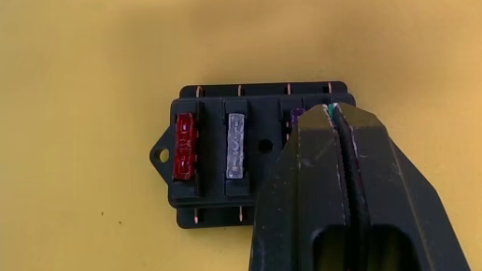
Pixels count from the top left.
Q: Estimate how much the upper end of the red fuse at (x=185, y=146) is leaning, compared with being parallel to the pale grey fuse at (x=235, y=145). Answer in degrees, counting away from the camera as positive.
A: -2
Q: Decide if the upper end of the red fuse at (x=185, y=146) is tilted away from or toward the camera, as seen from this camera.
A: Away.
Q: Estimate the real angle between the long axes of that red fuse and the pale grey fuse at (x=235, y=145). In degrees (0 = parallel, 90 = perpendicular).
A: 3°.
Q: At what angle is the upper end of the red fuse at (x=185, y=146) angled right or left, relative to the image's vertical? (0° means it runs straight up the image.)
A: Right by 3°.
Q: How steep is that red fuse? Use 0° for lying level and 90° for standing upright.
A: 1°.
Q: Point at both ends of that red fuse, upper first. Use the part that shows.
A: (x=187, y=113) and (x=183, y=180)
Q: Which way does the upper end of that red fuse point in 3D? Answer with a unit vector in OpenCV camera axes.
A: (-0.01, -0.98, 0.20)
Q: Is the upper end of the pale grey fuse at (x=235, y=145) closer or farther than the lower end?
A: Farther.
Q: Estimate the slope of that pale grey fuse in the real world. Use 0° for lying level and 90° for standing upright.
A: 2°.
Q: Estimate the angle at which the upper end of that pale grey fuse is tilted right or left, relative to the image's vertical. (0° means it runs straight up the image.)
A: Right by 2°.
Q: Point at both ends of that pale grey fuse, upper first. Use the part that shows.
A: (x=236, y=113) and (x=234, y=178)
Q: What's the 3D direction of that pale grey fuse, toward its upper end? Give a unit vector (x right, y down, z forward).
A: (0.02, -0.97, 0.24)
